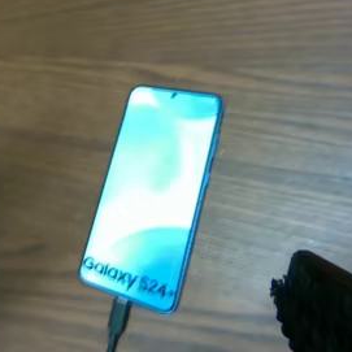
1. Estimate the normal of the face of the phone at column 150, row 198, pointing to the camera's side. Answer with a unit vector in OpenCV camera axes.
x=-0.25, y=-0.21, z=-0.94
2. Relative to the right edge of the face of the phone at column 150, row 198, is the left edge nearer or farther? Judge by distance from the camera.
Farther
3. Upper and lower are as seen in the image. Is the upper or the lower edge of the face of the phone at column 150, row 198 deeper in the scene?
Upper
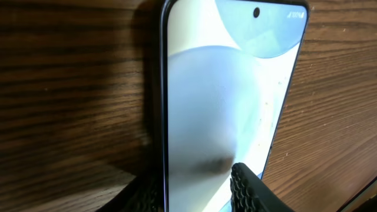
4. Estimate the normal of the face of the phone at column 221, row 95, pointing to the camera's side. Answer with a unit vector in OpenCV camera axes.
x=0.43, y=0.40, z=-0.81
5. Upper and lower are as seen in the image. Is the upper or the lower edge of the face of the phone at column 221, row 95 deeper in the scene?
Lower
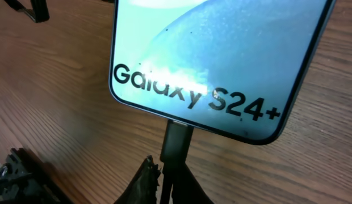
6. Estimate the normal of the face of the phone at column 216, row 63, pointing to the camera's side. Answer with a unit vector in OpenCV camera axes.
x=-0.27, y=0.23, z=-0.94
